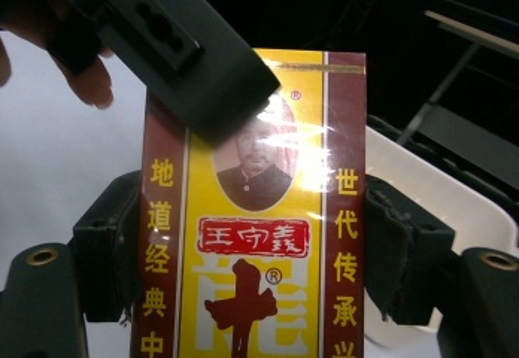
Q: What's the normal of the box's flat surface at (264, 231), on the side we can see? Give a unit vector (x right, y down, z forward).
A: [0.15, -0.09, -0.99]
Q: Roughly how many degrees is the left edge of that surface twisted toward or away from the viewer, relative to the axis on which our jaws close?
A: 0°
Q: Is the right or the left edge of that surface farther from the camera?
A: The right edge
